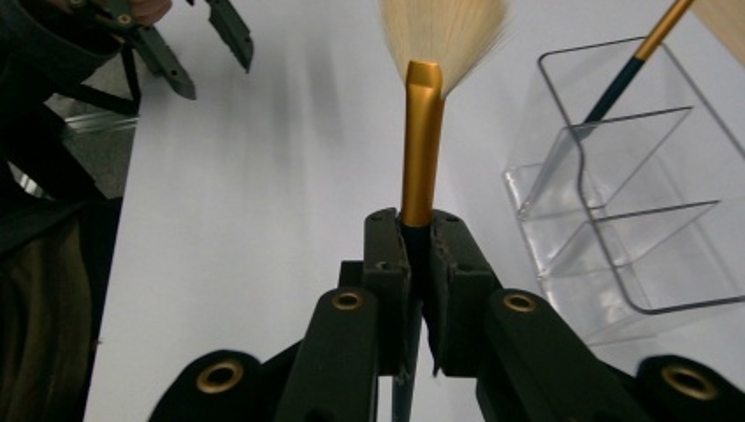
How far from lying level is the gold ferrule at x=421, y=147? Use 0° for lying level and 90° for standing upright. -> 57°
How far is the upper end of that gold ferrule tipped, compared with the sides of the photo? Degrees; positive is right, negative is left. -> 4
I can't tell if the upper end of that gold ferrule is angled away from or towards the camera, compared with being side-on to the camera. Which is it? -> towards
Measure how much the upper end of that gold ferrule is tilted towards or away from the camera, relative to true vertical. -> 33° away
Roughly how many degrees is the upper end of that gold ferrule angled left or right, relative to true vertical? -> 4° right
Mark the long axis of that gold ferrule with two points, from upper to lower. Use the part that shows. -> x=428, y=62 and x=415, y=226
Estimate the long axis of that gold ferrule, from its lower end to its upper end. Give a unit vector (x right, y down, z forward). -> (0.01, -0.88, -0.48)
